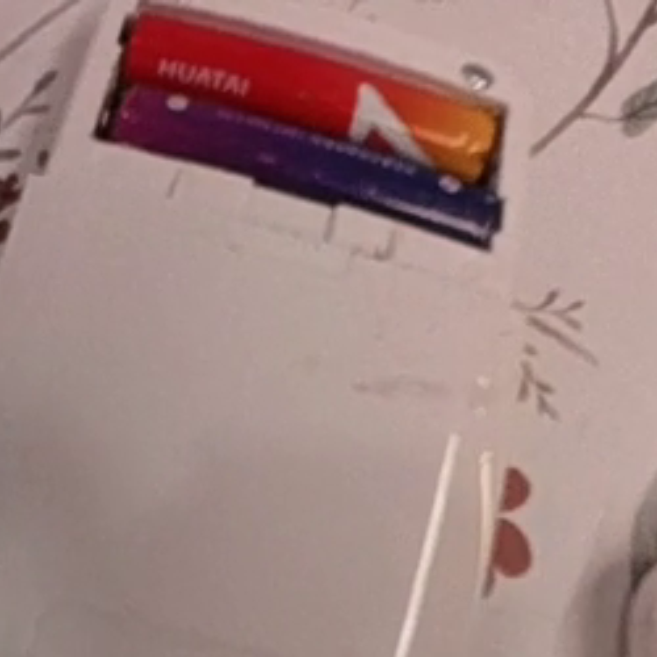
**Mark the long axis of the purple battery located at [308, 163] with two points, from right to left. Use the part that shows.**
[498, 227] and [113, 113]

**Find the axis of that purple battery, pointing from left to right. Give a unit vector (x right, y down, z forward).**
[0.95, 0.29, 0.12]

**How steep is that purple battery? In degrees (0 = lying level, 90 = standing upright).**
2 degrees.

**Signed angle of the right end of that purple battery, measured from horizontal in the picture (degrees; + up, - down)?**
-16

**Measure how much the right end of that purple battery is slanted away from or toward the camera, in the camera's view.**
3 degrees away.

